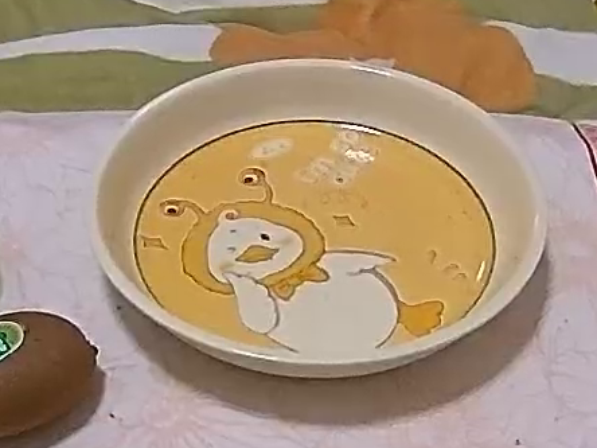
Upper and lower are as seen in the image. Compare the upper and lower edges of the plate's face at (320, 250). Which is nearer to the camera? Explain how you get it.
Normal (right, down, forward): x=0.01, y=-0.73, z=-0.69
Result: Lower
